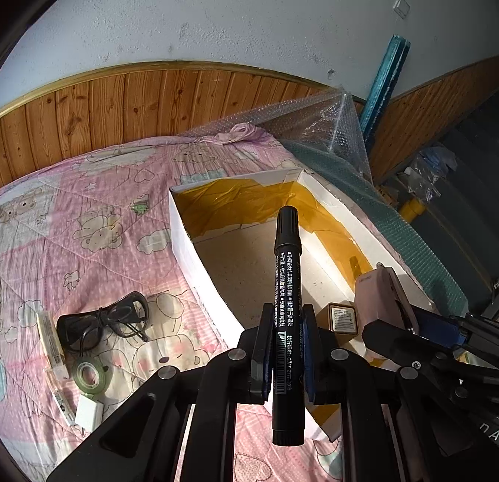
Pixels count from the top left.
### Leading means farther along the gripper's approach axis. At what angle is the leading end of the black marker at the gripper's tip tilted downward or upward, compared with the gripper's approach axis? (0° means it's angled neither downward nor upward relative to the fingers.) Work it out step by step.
Ends: upper (287, 205); lower (288, 446)
Axis, lower to upper (right, down, forward): [0.10, -0.79, 0.61]
Fingers: [0.15, -0.22, 0.96]
Result: up by 39 deg

